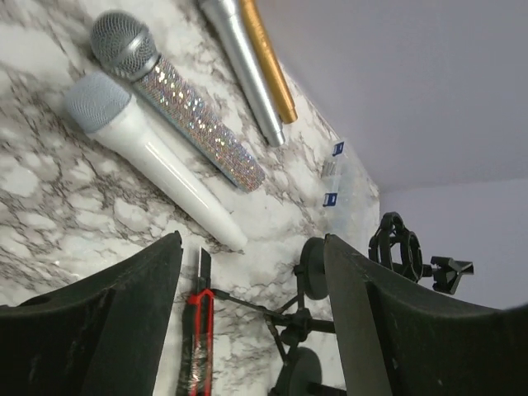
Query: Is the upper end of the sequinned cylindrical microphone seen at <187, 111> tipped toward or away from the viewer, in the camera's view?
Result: toward
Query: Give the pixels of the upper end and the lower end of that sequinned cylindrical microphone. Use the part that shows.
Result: <98, 17> and <258, 186>
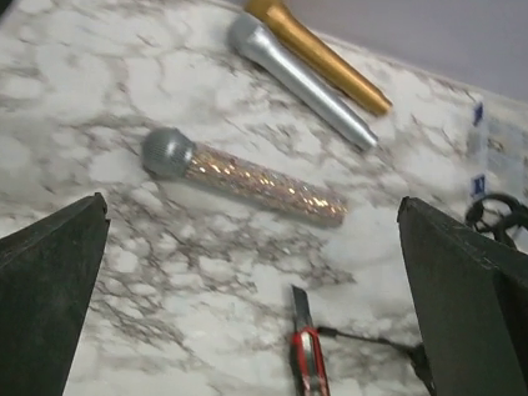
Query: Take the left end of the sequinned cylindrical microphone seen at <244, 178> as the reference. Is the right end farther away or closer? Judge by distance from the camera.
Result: farther away
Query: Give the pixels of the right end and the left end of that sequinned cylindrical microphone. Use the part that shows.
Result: <345, 214> and <142, 141>
